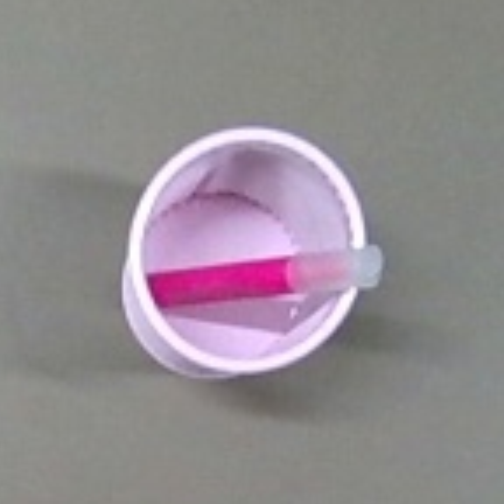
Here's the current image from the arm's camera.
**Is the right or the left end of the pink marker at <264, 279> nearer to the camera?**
right

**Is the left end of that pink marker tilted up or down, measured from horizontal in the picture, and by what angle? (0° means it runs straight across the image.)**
7° down

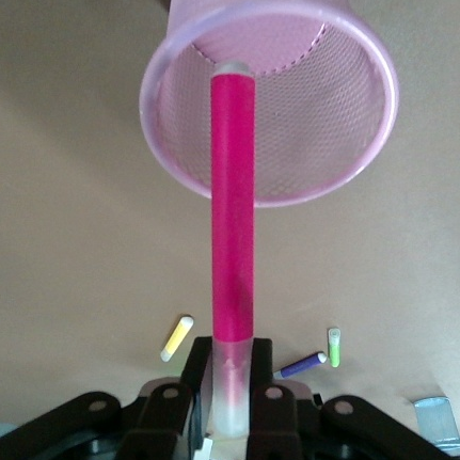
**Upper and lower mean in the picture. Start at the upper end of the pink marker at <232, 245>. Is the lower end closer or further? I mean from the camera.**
further

